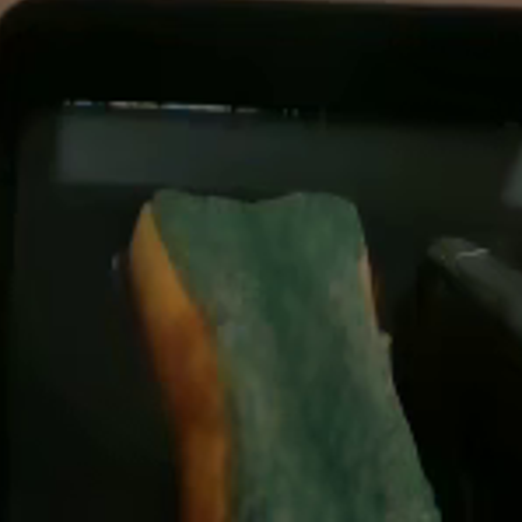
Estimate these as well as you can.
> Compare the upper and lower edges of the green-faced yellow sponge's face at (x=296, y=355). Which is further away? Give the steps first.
Normal (right, down, forward): (0.20, -0.64, -0.74)
Result: the upper edge
